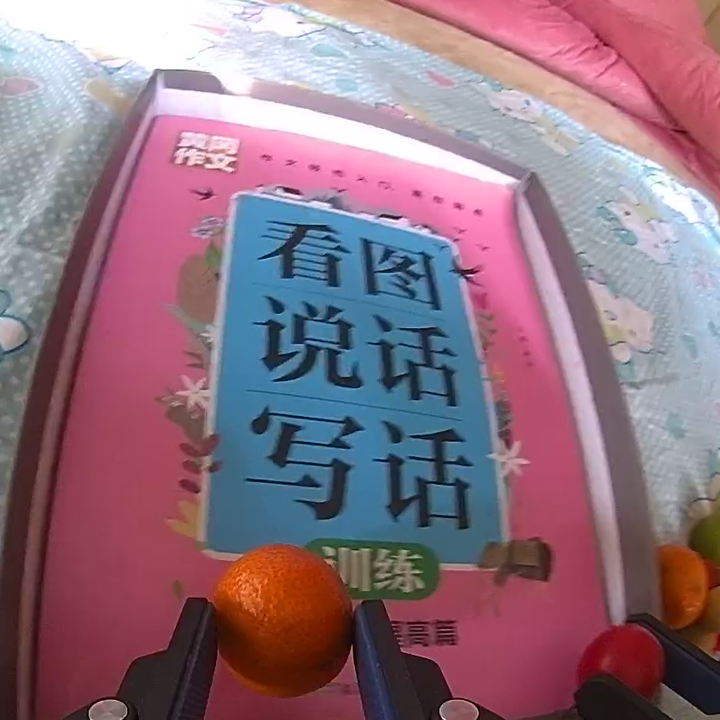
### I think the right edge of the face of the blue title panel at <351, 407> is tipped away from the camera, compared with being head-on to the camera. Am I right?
Yes.

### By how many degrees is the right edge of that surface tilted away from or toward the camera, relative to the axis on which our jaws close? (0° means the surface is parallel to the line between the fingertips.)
Away by 14°.

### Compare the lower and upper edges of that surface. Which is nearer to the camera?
Lower.

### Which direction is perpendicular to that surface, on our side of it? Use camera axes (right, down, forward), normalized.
[0.36, -0.52, -0.77]

